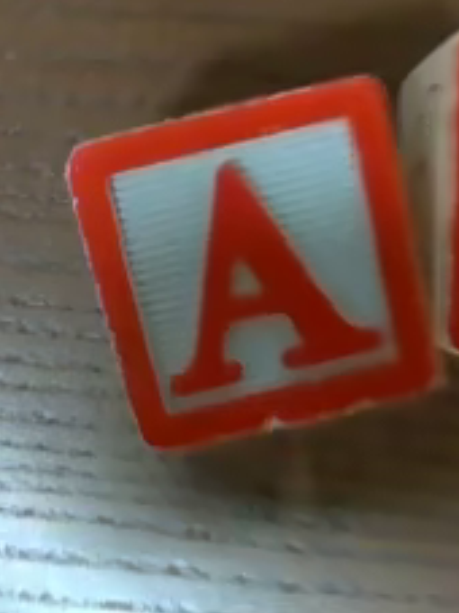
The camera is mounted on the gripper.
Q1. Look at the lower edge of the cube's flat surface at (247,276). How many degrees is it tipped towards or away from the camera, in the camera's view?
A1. 5° away from the camera

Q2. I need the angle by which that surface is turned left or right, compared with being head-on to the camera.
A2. 1° left

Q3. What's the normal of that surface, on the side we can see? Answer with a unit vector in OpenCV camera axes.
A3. x=-0.03, y=0.11, z=-0.99

